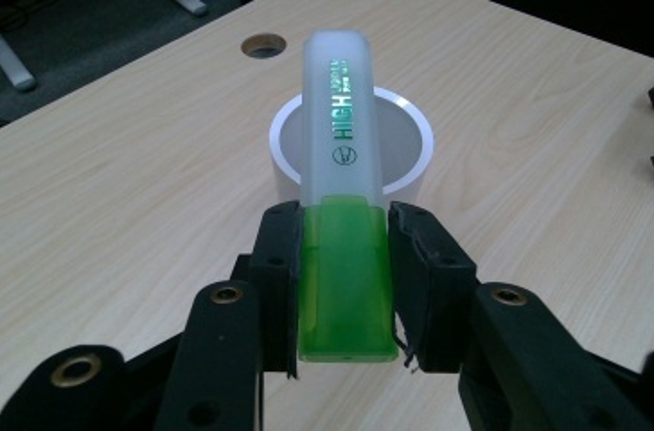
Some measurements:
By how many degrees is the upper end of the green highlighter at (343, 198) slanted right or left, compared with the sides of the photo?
Left by 3 degrees
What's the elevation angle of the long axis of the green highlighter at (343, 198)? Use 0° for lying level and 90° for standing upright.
7 degrees
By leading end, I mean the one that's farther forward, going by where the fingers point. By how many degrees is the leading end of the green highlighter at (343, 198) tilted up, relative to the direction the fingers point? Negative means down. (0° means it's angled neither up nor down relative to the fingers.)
44
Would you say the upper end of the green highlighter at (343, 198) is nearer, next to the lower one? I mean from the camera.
Nope
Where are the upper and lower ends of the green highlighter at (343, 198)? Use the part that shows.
(335, 30) and (351, 362)
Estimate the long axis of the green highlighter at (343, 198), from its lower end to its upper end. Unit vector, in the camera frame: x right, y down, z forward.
[-0.02, -0.88, 0.48]
